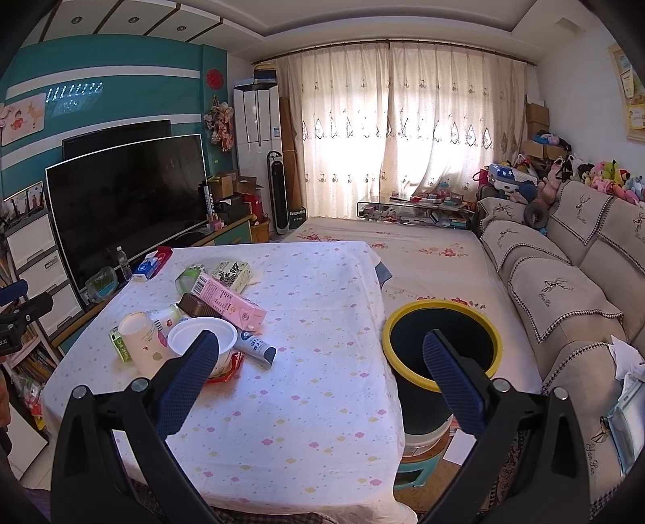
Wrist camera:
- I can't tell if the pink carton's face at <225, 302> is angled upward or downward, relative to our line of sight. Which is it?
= up
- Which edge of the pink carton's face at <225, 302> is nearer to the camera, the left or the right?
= right
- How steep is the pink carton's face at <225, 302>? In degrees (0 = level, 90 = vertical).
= 46°
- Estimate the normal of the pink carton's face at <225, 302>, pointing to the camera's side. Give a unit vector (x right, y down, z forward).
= (-0.15, -0.28, -0.95)
